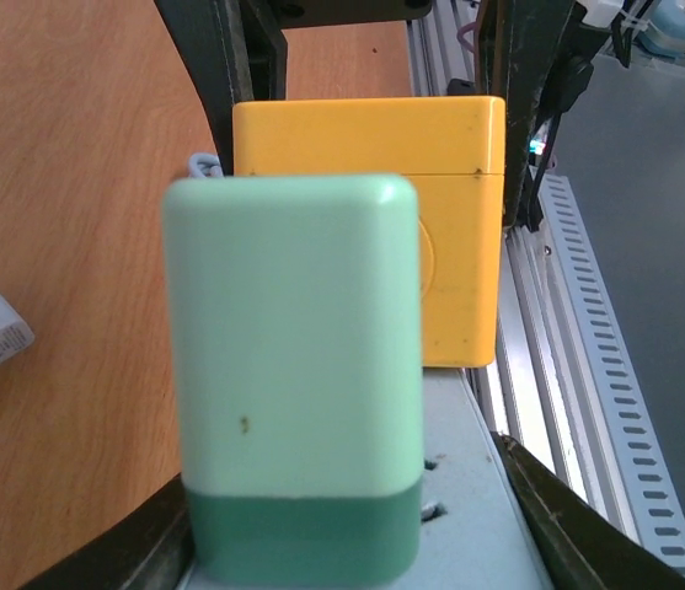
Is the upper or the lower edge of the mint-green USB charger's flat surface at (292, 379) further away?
Lower.

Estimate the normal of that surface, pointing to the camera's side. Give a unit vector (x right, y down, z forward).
(-0.05, 0.12, -0.99)

